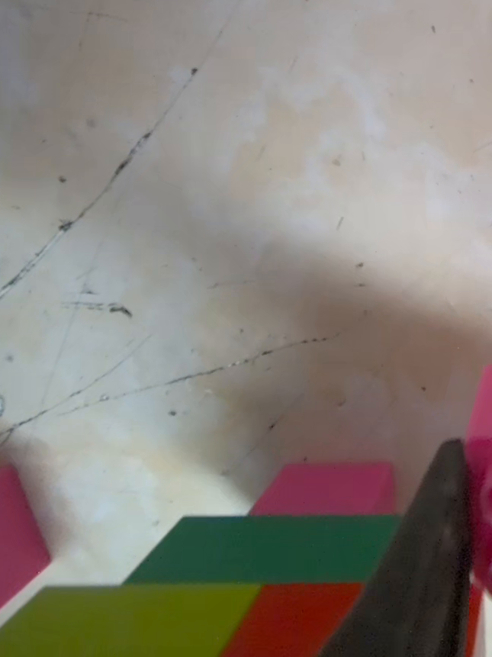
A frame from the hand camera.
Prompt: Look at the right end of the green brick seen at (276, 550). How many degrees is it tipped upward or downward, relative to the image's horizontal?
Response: 0°

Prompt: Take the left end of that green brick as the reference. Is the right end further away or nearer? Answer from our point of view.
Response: nearer

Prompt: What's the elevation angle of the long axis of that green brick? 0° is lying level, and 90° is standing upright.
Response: 1°

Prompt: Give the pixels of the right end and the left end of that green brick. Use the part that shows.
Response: (396, 550) and (135, 550)

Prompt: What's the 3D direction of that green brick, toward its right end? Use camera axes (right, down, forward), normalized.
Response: x=0.86, y=0.05, z=-0.51

